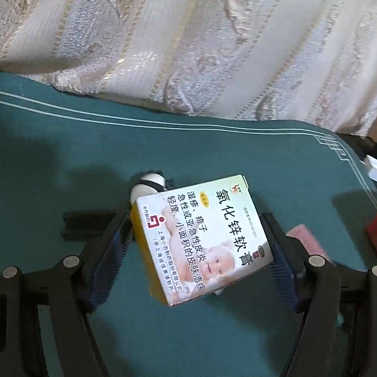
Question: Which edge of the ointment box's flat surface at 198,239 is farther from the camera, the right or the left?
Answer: right

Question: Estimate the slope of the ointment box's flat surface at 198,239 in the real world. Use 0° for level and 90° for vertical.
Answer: 24 deg

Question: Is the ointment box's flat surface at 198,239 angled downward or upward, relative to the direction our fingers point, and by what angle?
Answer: 40 deg up

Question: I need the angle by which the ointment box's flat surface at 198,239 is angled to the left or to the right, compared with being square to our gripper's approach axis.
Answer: 13 deg right

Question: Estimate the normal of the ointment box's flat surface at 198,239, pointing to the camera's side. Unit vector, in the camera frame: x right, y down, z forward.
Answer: (0.16, -0.28, -0.95)

